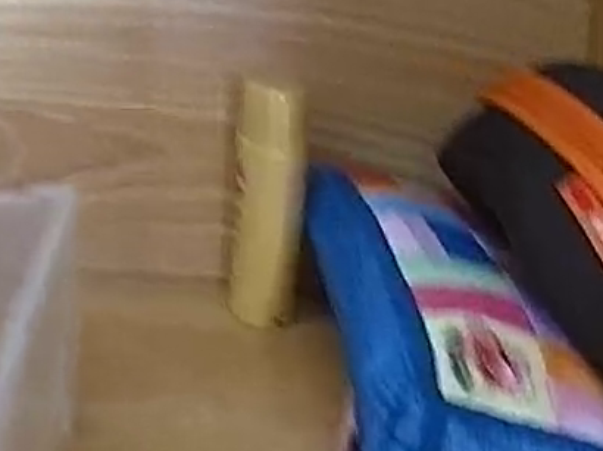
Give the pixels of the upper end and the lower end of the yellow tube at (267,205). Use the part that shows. (270,81) and (258,329)
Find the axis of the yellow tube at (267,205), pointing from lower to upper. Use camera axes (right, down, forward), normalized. (0.11, -0.94, -0.33)
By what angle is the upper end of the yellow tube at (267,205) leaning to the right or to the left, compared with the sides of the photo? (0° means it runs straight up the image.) right by 3°
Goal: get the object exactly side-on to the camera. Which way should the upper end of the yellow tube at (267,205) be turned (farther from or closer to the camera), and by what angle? turn it farther from the camera by 19°
